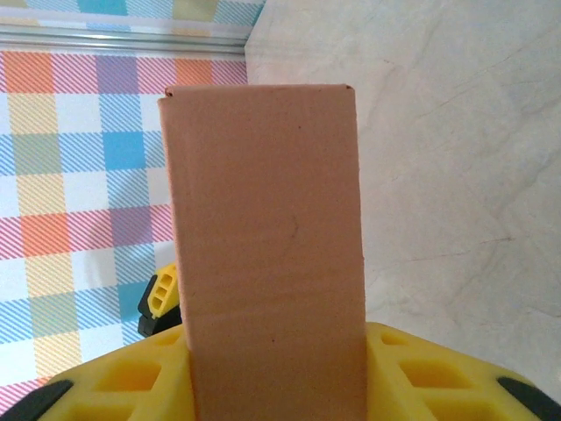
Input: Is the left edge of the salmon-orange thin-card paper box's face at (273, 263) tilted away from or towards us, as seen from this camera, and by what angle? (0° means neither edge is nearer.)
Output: 7 deg towards.
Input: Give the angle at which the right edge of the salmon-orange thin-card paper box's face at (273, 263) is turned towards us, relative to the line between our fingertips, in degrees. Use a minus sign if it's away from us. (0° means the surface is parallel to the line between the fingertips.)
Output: -8
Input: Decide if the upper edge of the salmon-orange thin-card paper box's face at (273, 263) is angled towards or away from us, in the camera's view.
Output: Towards.
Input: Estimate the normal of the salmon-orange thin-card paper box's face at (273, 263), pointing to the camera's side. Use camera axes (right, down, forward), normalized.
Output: [0.14, 0.10, -0.98]
